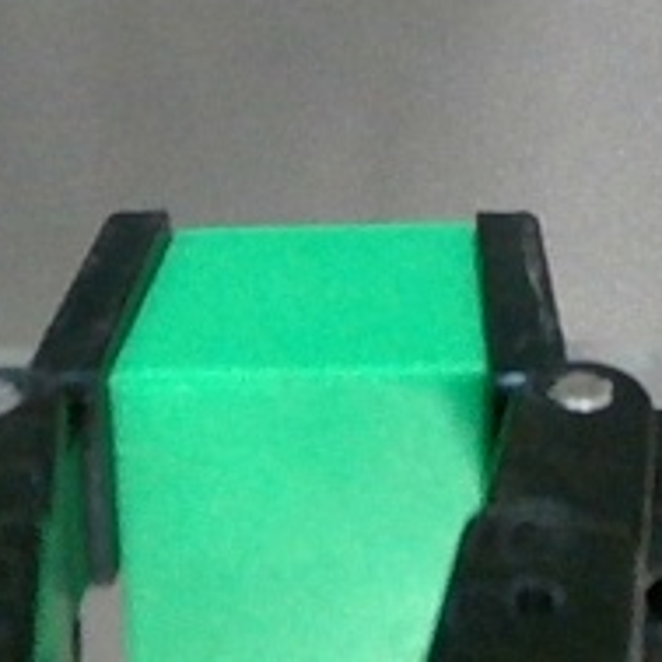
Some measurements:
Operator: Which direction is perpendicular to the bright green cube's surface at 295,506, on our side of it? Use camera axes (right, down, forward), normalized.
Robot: (-0.03, 0.44, -0.90)
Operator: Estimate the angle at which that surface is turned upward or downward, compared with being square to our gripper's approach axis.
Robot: Downward by 1 degree.
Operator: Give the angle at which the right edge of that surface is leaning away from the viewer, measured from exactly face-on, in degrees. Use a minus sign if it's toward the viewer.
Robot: -3
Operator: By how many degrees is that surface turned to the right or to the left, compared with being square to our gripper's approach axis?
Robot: To the right by 1 degree.
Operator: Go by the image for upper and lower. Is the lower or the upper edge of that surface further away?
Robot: The lower edge.
